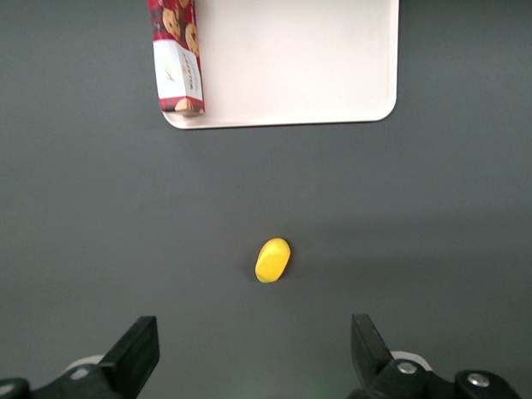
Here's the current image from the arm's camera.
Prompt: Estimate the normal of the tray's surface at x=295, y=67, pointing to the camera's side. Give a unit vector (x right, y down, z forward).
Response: (-0.07, 0.18, -0.98)

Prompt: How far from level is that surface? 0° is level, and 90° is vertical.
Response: 0°

